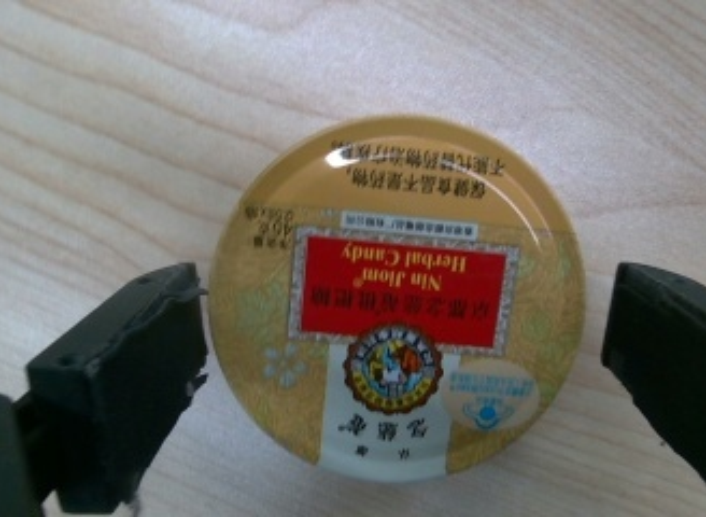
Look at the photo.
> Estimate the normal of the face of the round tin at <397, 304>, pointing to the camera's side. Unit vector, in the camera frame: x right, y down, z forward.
(0.00, 0.16, -0.99)
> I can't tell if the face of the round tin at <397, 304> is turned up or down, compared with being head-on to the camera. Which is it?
down
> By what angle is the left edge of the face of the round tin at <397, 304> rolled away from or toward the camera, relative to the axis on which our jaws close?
1° toward the camera
